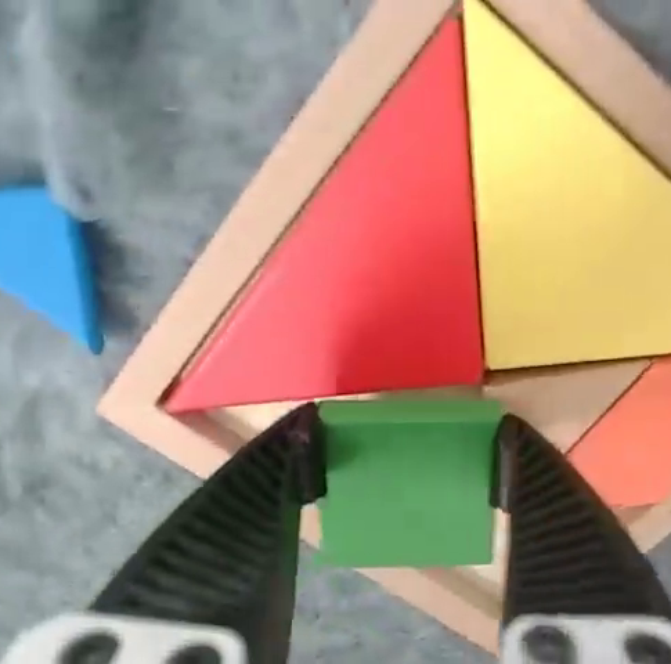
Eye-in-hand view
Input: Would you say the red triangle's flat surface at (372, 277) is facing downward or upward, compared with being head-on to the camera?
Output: Down.
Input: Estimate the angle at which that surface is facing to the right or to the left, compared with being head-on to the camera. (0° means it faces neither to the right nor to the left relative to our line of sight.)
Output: Left by 6 degrees.
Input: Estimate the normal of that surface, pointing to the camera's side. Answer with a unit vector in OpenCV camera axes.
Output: [-0.16, 0.40, -0.90]
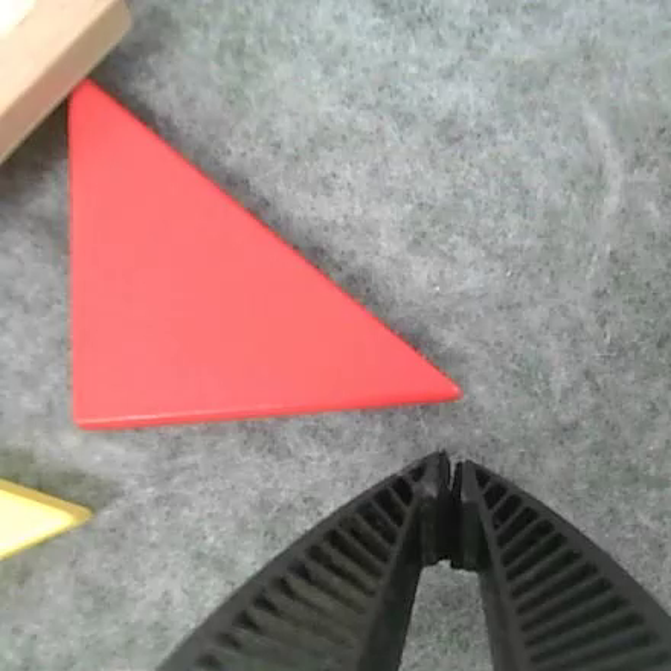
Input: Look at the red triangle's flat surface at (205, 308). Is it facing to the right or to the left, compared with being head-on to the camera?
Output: Left.
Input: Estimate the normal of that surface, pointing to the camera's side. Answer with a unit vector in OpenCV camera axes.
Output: [-0.11, -0.15, -0.98]
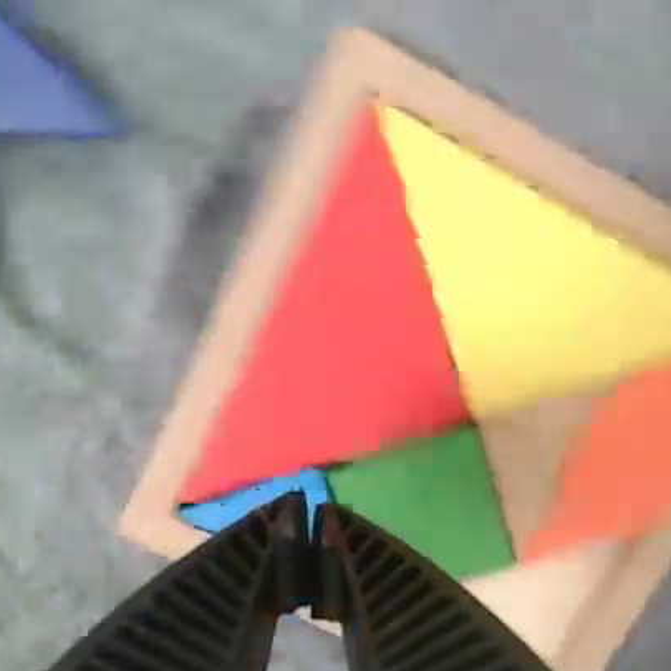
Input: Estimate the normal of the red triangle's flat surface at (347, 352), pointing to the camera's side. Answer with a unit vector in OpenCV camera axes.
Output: [-0.01, 0.09, -1.00]
